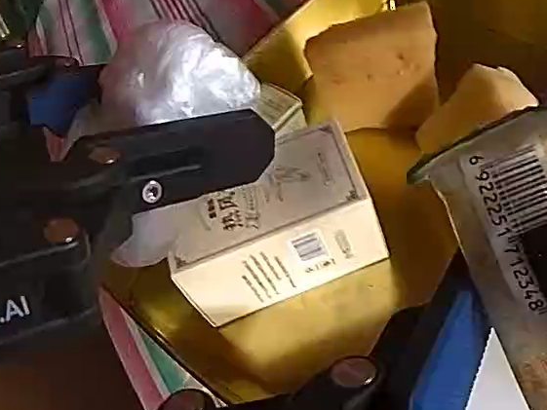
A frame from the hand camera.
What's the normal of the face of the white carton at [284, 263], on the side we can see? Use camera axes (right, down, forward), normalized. x=0.21, y=0.75, z=-0.62
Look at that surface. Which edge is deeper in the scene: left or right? Right
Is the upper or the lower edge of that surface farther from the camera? Lower
